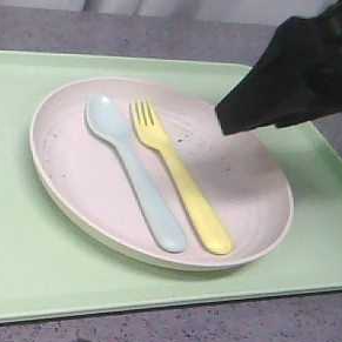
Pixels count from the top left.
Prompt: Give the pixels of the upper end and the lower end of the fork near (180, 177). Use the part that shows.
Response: (134, 100) and (226, 253)

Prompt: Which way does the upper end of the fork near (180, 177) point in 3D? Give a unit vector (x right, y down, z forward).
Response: (-0.39, -0.67, 0.63)

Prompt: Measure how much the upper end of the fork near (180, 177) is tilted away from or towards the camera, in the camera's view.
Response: 39 degrees away

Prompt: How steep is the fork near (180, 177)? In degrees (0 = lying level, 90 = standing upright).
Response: 2 degrees

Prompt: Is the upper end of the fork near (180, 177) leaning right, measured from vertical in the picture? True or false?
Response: false

